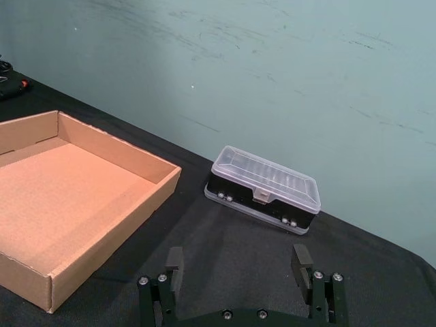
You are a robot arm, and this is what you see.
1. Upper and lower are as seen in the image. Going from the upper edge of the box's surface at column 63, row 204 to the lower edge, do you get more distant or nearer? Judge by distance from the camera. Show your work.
Normal (right, down, forward): (0.31, -0.84, -0.44)
Result: nearer
